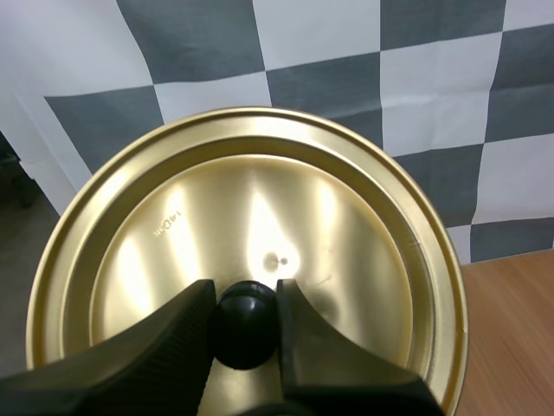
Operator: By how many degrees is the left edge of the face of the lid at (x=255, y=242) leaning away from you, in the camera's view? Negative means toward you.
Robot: 4
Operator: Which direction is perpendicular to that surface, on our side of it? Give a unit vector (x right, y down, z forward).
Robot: [0.00, -0.15, -0.99]
